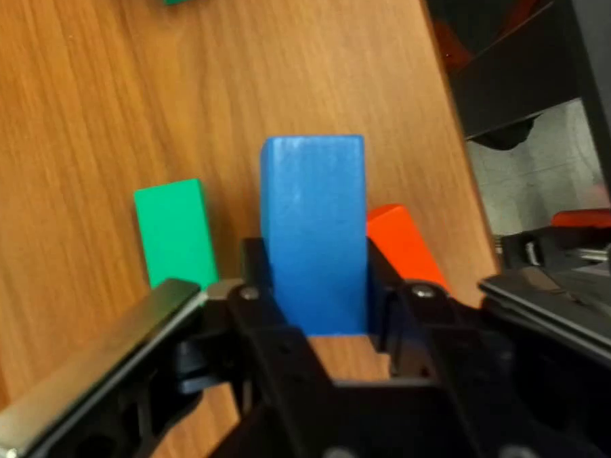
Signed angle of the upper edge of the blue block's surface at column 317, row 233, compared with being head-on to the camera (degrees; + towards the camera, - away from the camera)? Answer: -1
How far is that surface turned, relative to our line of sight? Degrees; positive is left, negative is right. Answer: -10
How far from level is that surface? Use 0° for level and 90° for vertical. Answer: 4 degrees
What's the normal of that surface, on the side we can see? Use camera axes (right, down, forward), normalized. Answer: [0.14, -0.02, -0.99]
